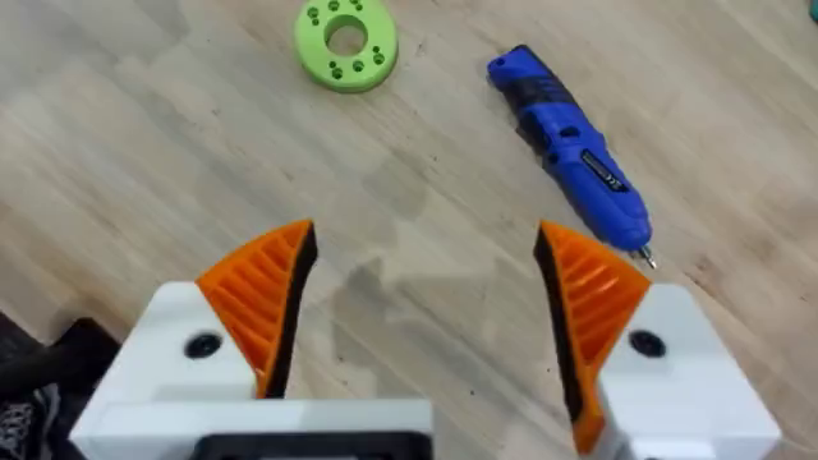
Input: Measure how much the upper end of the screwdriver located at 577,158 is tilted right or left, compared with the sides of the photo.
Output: 34° left
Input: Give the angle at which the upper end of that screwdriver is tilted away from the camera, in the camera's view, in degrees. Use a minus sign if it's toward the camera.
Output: 0
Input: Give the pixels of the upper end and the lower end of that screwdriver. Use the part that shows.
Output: 504,51 and 651,269
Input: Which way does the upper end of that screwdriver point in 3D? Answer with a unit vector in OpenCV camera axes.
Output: x=-0.53, y=-0.84, z=0.07
